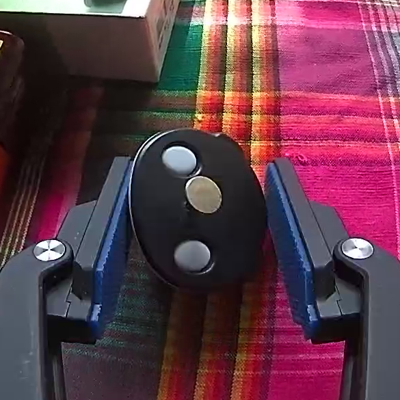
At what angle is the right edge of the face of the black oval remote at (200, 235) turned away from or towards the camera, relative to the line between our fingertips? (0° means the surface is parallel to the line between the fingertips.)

10 degrees away from the camera

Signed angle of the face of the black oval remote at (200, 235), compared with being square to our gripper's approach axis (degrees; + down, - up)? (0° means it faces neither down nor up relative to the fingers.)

-40

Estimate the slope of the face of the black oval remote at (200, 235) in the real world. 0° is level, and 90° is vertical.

20 degrees

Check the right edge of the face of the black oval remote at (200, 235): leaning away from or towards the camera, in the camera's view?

away from the camera

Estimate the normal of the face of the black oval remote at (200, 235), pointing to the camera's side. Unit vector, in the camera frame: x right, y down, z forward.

x=0.19, y=-0.11, z=-0.98

